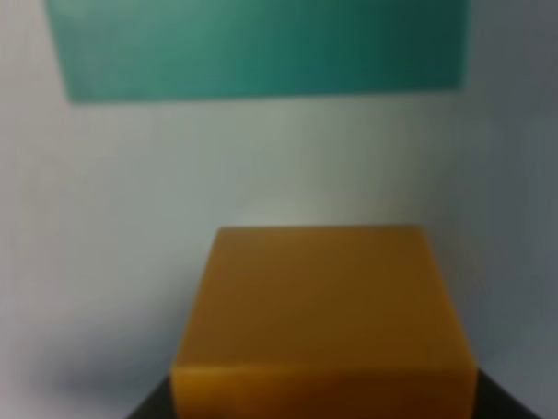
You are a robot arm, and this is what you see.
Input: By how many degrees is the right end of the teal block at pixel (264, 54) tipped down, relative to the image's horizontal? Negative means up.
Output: -2
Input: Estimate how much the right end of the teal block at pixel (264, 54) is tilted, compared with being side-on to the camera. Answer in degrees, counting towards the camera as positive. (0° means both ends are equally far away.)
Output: 2
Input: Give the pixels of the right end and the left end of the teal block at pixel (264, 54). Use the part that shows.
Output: (467, 47) and (54, 60)
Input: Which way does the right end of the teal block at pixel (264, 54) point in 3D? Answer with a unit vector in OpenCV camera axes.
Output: x=1.00, y=-0.04, z=-0.01
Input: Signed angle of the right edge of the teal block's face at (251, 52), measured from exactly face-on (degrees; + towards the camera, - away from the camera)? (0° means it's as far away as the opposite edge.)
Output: 2
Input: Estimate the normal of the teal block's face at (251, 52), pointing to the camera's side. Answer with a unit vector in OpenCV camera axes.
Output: x=0.00, y=0.39, z=-0.92
